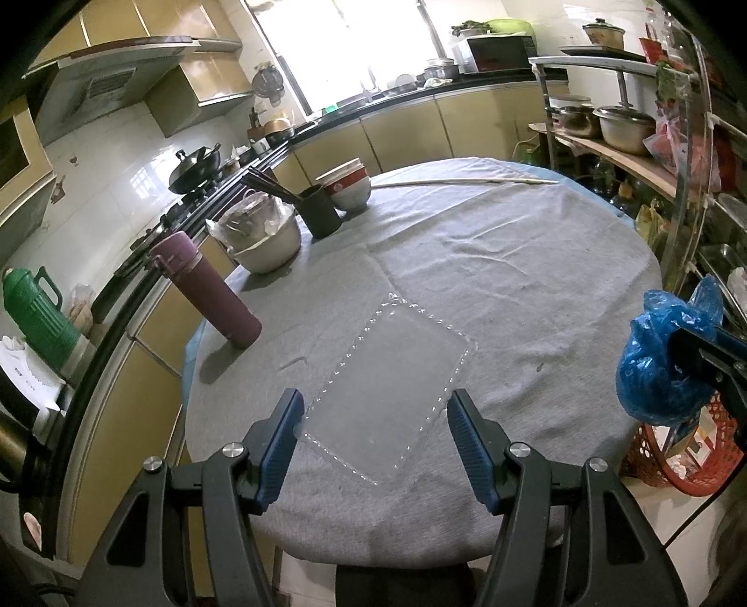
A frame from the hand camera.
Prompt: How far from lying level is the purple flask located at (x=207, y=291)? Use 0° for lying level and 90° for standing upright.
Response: 89°

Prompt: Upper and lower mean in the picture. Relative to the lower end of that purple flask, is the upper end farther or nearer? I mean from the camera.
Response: Nearer

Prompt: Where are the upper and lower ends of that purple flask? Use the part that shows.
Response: (x=163, y=237) and (x=254, y=343)

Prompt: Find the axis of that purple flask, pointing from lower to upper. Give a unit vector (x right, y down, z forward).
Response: x=-0.34, y=-0.68, z=-0.65

